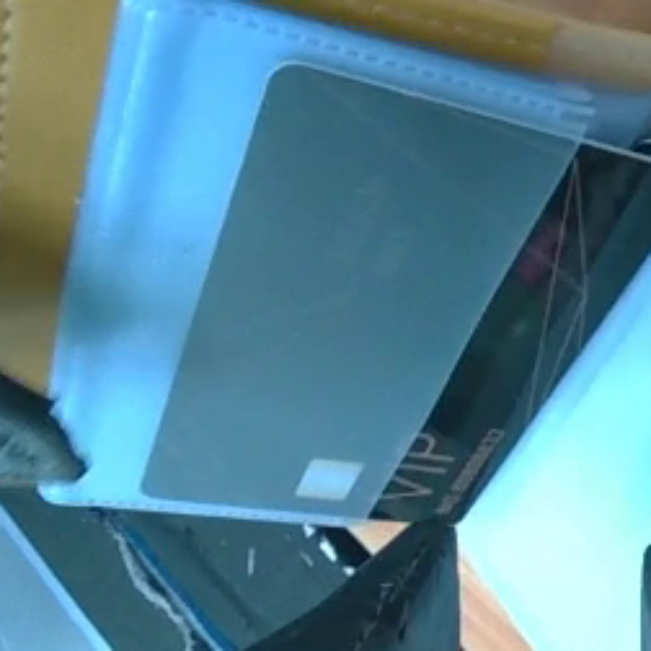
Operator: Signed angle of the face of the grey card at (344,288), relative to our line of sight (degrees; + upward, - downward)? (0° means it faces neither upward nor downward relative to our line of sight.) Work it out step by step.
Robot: Normal (right, down, forward): [0.07, 0.68, -0.73]
Result: -41
